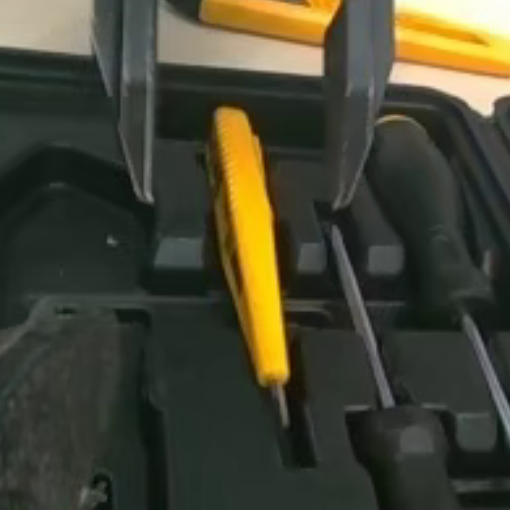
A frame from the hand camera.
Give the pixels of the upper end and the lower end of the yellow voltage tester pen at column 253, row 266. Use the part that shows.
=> column 224, row 107 and column 281, row 425
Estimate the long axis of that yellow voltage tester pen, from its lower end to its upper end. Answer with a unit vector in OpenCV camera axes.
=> x=-0.13, y=-0.73, z=0.67
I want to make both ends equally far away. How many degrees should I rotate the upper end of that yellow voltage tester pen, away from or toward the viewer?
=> turn it toward the viewer by 43°
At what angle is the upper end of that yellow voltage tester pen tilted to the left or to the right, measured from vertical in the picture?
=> to the left by 10°
